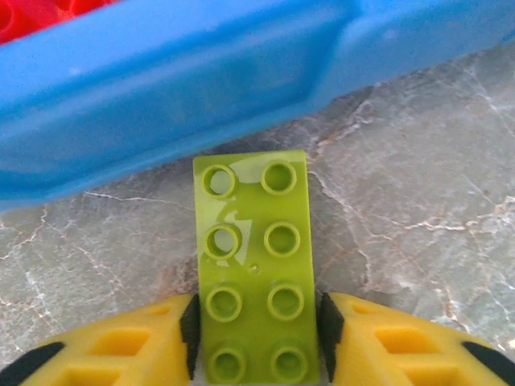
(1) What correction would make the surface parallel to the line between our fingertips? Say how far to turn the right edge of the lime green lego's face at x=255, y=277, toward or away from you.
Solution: Turn it 5° away from me.
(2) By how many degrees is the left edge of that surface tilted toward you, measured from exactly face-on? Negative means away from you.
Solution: -6
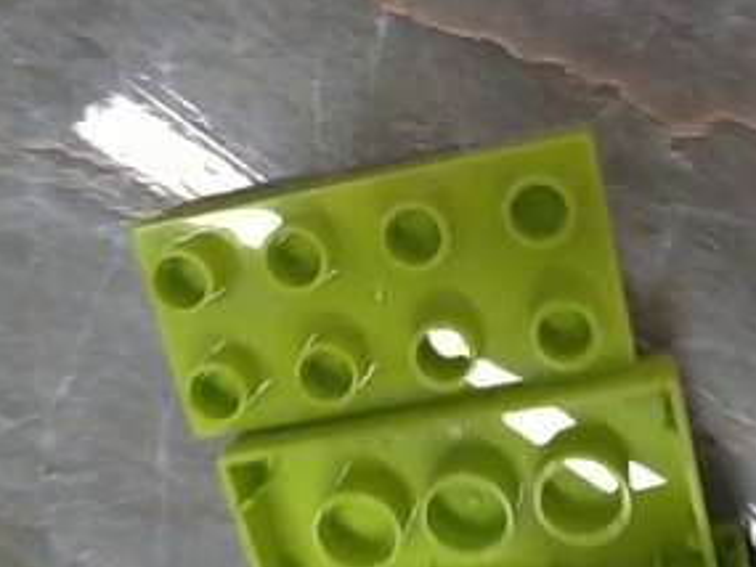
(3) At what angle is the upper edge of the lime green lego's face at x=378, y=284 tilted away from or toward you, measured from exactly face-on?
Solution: 18° toward me.
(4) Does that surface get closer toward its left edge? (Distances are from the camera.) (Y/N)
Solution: N
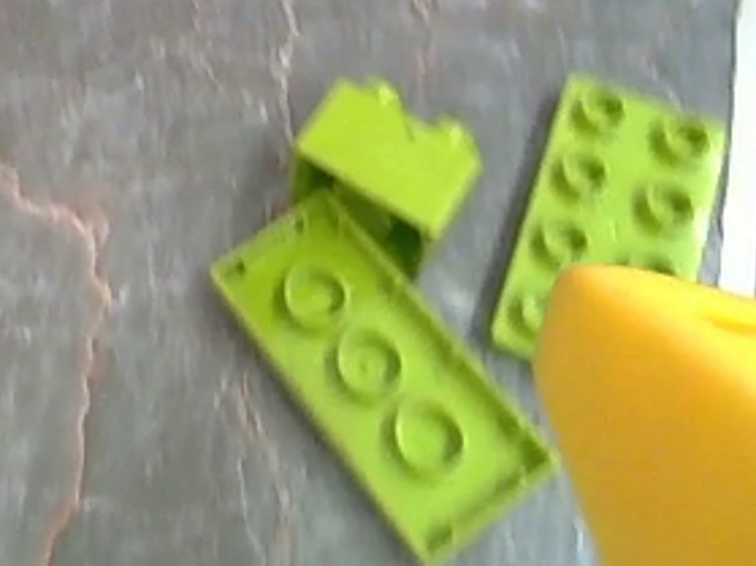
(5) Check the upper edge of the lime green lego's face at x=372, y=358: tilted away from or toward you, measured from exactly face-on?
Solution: Away from me.
